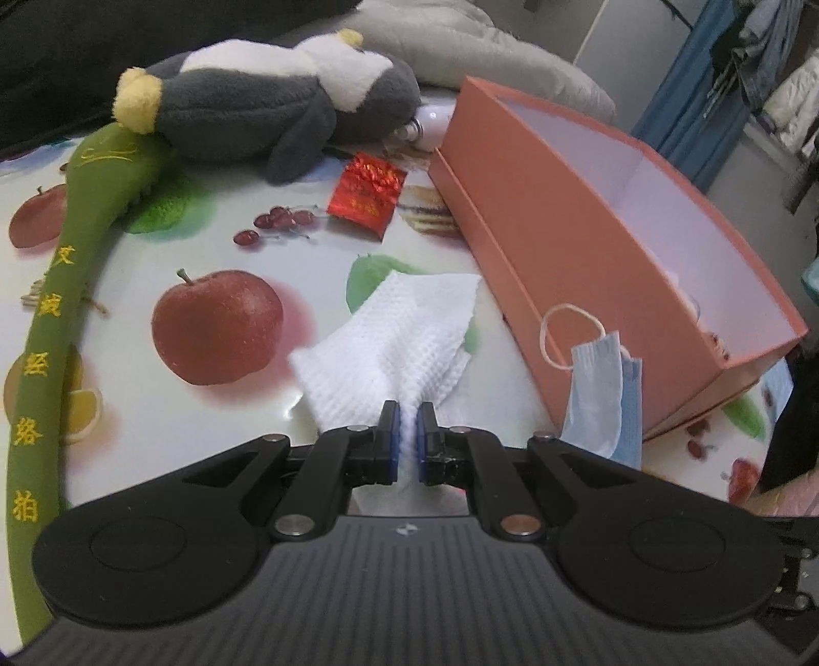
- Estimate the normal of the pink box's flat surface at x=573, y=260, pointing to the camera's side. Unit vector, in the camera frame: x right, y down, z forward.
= (-0.92, 0.02, -0.38)
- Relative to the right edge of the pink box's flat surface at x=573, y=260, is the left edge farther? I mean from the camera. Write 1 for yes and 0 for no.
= 1
